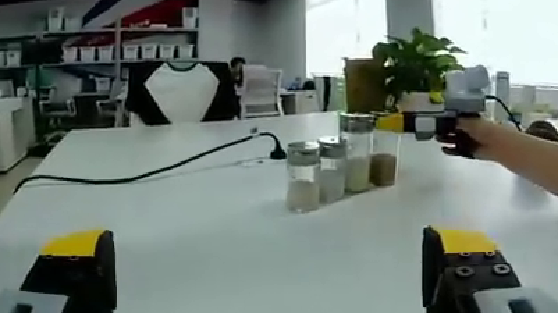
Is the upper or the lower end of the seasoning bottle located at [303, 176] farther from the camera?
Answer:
Lower
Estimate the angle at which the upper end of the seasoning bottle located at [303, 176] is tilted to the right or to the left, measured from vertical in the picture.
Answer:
0°
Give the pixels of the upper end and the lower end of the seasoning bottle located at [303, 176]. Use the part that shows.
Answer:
[303, 141] and [303, 211]
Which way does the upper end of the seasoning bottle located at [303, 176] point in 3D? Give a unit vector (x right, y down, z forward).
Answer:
(-0.03, -0.97, -0.26)
